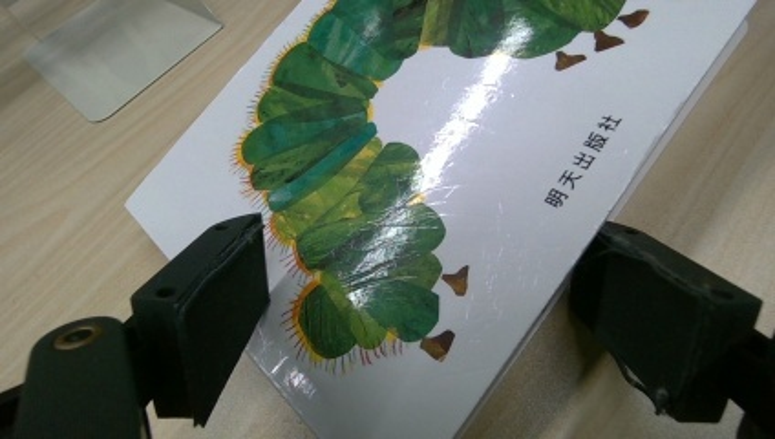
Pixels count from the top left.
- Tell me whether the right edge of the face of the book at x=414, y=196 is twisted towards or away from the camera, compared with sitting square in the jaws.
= Towards the camera
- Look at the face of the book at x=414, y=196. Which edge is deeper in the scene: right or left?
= The left edge
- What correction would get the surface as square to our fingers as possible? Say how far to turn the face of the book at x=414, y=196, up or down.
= Turn it 40° down
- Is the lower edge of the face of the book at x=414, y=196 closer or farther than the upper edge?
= Closer
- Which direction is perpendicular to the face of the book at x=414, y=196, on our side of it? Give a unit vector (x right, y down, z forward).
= [-0.31, -0.36, -0.88]
